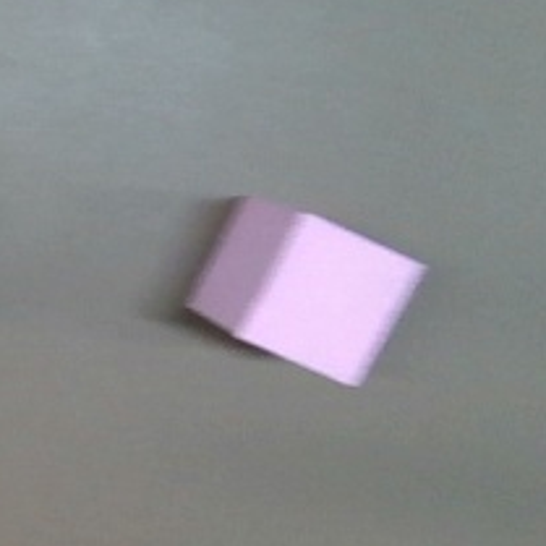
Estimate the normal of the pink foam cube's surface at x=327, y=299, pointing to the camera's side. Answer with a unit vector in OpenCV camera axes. [0.41, 0.19, -0.89]
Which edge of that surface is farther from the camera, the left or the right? Right
